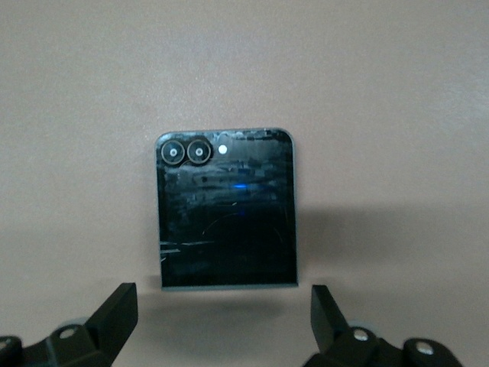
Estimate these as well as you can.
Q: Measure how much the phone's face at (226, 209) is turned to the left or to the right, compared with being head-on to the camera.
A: 3° left
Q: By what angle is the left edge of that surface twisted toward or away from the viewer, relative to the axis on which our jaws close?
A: 0°
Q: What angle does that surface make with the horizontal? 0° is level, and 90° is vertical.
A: 2°
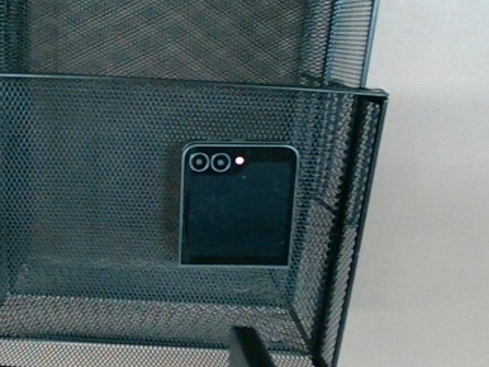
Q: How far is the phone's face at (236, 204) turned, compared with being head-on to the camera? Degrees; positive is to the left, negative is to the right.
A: -12
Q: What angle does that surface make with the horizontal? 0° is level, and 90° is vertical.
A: 3°
